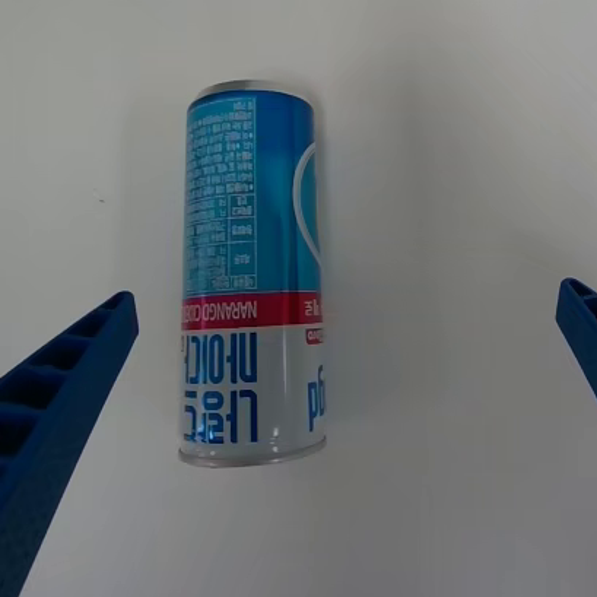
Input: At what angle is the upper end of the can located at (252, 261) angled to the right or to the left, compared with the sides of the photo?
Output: 3° left
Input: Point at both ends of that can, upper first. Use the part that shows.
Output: (243, 81) and (263, 463)
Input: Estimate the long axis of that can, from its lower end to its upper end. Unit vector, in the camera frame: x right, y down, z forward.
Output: x=-0.08, y=-1.00, z=0.05
